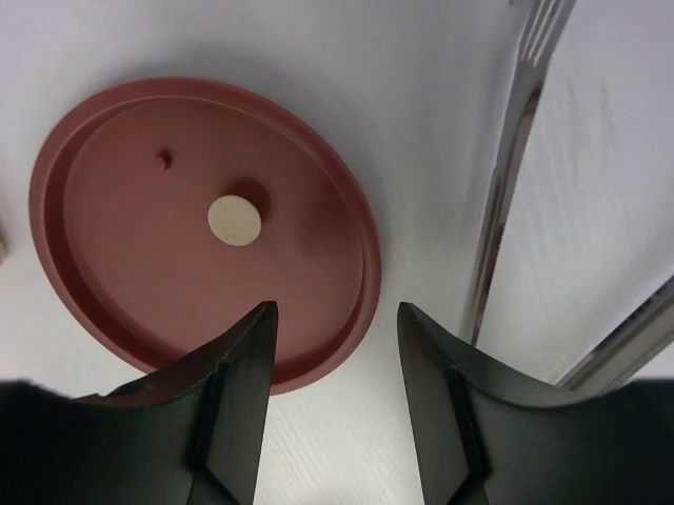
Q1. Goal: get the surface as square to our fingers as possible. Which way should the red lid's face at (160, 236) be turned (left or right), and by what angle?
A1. turn it right by 6°

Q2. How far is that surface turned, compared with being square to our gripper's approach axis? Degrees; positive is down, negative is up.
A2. -21

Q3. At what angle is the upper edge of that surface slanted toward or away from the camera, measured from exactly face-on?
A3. toward by 30°

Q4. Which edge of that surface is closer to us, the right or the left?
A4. right

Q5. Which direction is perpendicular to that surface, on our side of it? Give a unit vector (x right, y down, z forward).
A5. [-0.10, 0.48, -0.87]

